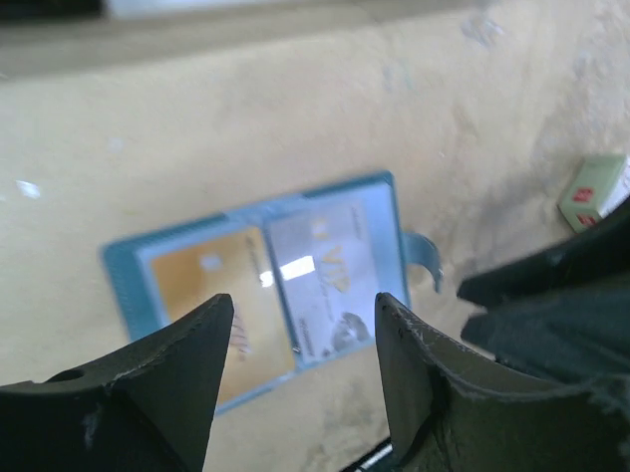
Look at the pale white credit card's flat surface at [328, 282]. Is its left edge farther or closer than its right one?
Closer.
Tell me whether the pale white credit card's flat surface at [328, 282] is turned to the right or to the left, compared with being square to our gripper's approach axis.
To the right.
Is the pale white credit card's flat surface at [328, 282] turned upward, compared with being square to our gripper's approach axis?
Yes.
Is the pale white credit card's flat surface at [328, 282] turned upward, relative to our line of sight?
No.
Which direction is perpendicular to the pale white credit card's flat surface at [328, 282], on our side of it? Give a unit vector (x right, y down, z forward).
(0.40, 0.17, -0.90)
